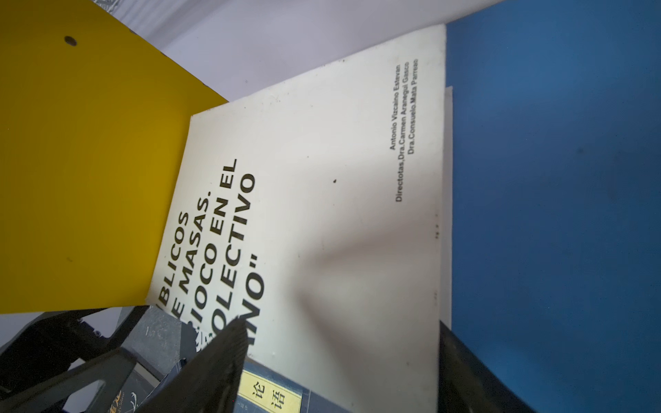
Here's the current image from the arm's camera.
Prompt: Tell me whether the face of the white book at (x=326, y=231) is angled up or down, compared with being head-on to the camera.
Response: up

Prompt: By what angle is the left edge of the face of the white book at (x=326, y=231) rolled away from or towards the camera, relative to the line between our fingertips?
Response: 32° away from the camera

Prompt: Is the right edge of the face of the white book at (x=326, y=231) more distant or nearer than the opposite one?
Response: nearer

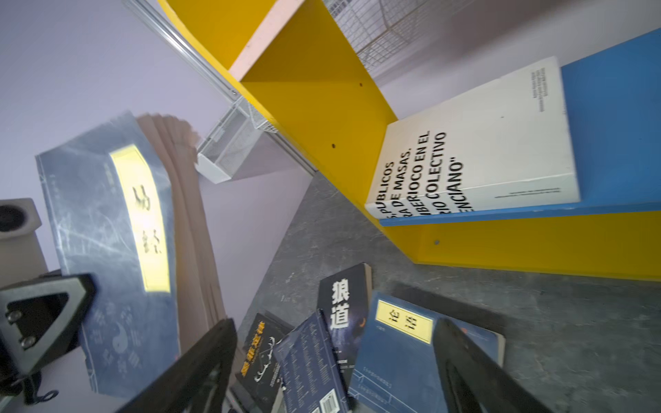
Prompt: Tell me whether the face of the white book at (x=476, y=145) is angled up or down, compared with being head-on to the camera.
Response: up

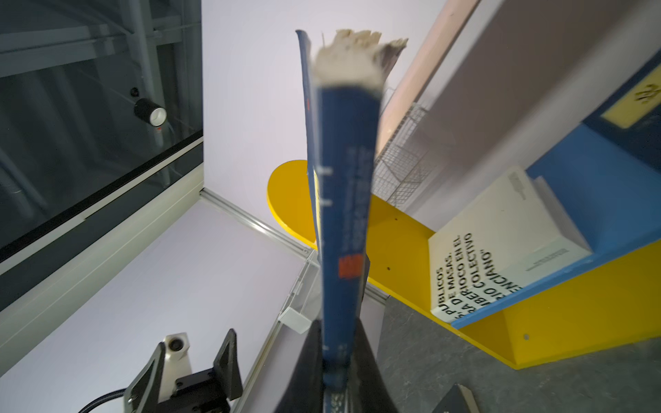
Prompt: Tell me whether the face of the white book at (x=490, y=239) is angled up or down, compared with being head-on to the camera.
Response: up

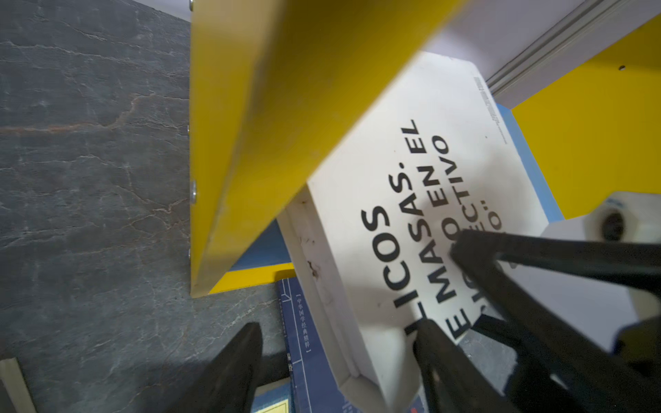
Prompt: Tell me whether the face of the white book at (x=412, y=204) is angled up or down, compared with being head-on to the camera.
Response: up

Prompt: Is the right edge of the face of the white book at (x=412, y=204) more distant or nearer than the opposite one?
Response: more distant

